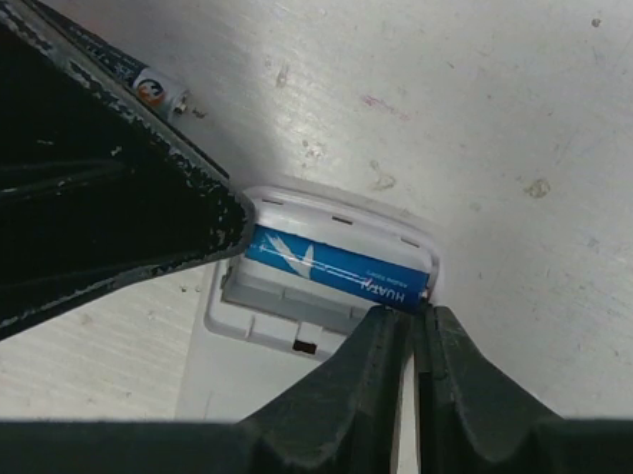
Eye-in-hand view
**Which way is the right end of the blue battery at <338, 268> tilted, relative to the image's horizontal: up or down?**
down

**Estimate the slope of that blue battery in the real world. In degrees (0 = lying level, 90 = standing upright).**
4 degrees

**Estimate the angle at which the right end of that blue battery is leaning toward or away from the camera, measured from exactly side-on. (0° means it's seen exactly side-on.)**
toward by 3 degrees

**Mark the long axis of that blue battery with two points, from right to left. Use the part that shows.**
<423, 296> and <249, 241>

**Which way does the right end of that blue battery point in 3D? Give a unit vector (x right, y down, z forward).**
x=0.95, y=0.30, z=-0.11

